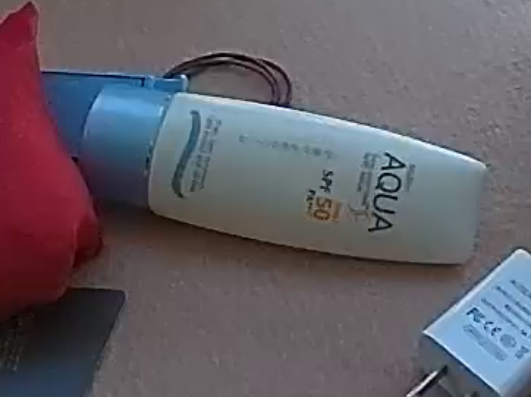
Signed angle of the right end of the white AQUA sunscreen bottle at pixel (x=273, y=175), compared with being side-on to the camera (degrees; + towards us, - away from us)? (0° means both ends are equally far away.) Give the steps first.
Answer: Ends: right (x=480, y=216); left (x=66, y=134)
Axis, left to right (right, down, forward): x=0.97, y=0.20, z=-0.16
Result: 9
